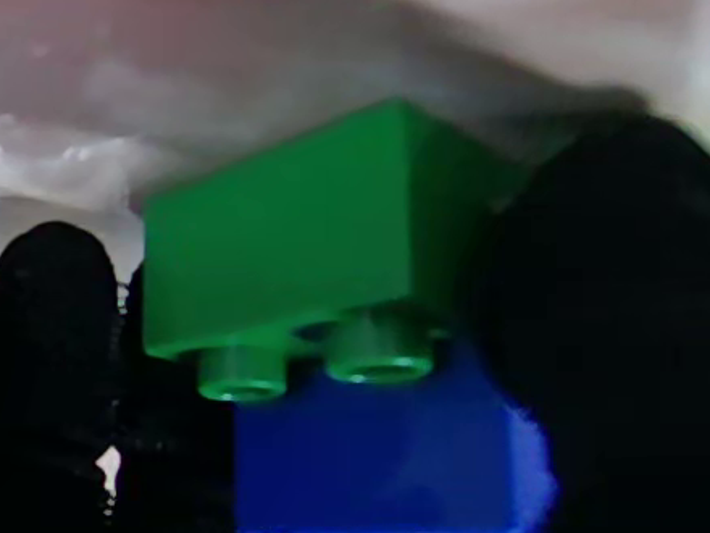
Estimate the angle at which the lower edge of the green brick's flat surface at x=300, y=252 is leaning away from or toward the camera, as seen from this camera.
8 deg toward
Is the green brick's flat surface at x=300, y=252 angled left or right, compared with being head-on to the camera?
Left
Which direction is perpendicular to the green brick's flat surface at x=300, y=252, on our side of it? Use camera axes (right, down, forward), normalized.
[-0.46, -0.11, -0.88]
